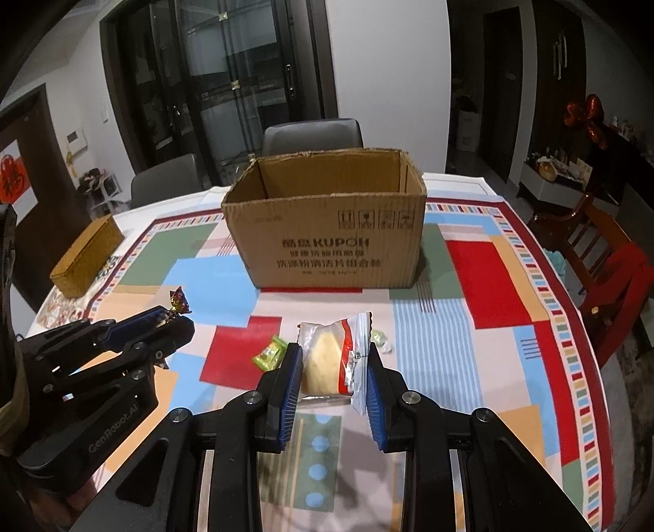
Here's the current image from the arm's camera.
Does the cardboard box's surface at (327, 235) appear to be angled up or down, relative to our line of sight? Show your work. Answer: Normal (right, down, forward): [-0.10, 0.72, -0.69]
Result: Down
